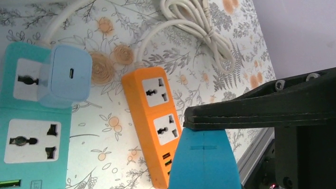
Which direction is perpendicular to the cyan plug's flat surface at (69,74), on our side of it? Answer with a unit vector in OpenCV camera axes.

x=0.61, y=-0.15, z=-0.78

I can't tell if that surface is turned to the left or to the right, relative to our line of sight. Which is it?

Right

